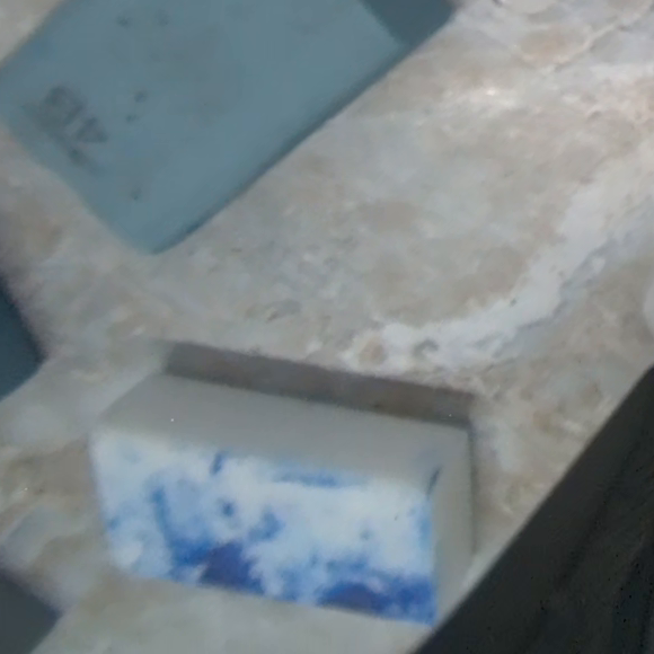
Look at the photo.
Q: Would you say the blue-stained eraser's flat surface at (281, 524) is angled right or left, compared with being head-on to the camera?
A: Left
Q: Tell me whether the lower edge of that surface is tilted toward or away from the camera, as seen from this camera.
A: Away from the camera
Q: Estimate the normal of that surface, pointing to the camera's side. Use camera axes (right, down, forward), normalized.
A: x=-0.56, y=0.58, z=-0.60
